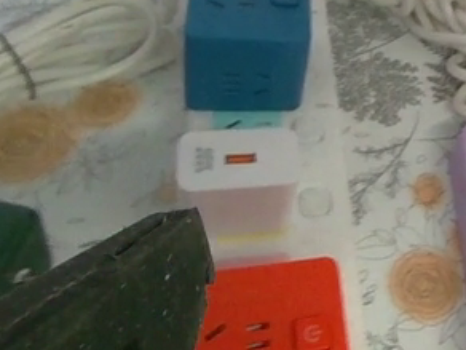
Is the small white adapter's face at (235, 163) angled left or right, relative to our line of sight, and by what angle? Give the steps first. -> Normal (right, down, forward): [0.04, -0.45, -0.89]
Result: right by 3 deg
